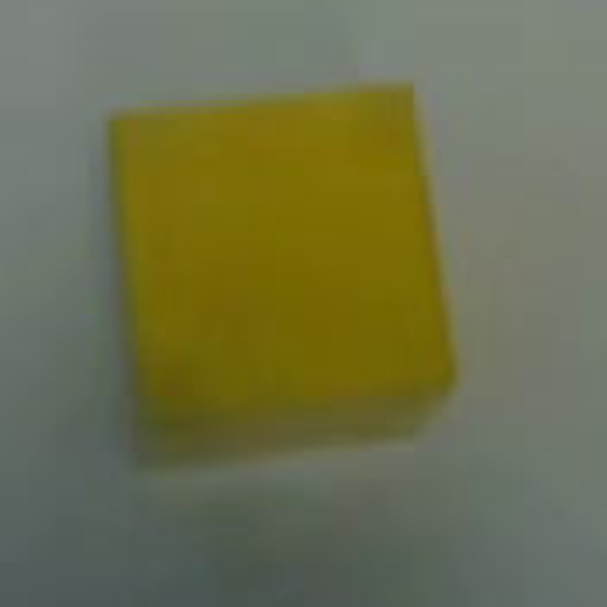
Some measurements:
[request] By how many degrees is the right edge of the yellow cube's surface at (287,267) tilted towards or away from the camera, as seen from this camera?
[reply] 1 deg away.
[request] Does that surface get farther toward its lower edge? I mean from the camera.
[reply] No.
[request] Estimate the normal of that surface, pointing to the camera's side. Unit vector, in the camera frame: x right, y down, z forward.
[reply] [0.02, -0.28, -0.96]
